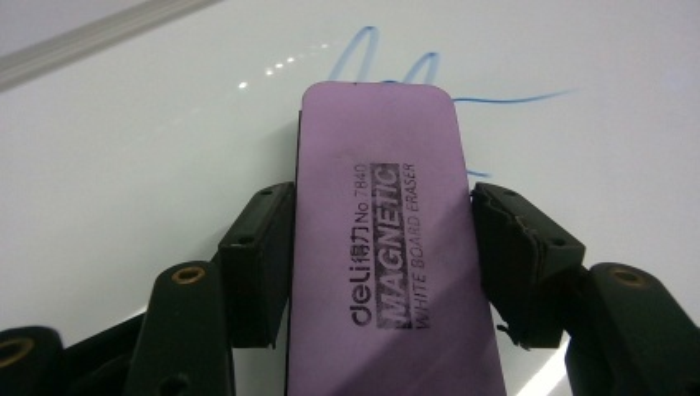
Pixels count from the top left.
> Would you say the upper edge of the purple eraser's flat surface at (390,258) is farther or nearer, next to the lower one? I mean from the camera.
Farther.
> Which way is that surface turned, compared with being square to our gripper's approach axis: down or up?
Up.
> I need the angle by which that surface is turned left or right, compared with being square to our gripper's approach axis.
3° right.
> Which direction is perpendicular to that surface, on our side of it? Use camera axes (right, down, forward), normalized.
x=0.04, y=-0.42, z=-0.91
